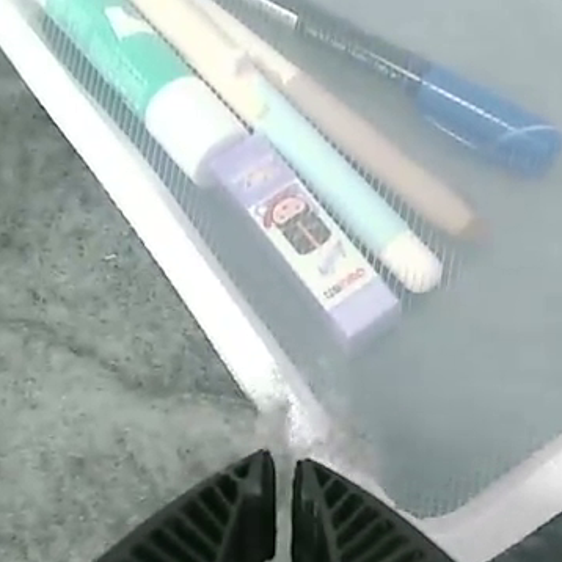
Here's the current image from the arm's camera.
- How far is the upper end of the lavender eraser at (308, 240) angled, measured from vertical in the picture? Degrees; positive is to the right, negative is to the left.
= -39
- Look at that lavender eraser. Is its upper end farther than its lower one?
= Yes
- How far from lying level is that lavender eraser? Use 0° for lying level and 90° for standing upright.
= 5°
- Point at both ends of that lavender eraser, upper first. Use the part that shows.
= (230, 143) and (381, 330)
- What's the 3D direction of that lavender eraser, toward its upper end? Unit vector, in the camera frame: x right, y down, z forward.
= [-0.58, -0.74, 0.34]
